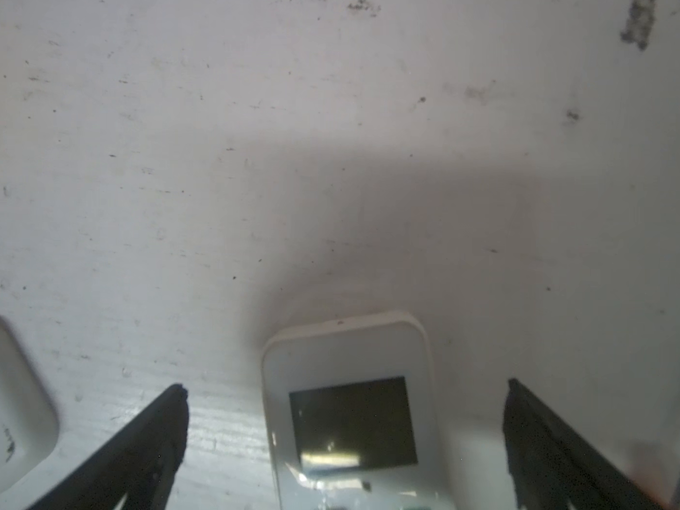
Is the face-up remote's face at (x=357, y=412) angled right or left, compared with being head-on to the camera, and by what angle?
left by 4 degrees
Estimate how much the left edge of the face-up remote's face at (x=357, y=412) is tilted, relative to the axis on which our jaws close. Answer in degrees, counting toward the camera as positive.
-6
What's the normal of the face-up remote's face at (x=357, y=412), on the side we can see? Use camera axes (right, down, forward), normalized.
(-0.11, 0.06, -0.99)
